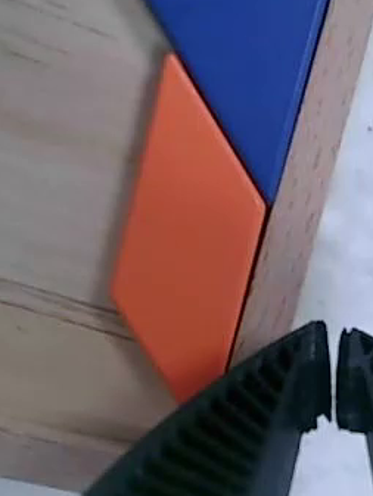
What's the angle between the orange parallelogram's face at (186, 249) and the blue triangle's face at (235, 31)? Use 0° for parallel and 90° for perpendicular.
2 degrees
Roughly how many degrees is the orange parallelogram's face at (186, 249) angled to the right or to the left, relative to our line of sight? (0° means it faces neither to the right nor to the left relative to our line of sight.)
14 degrees left
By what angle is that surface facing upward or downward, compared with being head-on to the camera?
0 degrees
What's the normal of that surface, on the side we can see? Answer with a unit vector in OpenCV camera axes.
(-0.25, -0.01, -0.97)
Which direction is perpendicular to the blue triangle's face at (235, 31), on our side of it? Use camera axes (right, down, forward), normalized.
(-0.22, -0.03, -0.97)
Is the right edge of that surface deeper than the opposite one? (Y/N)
N
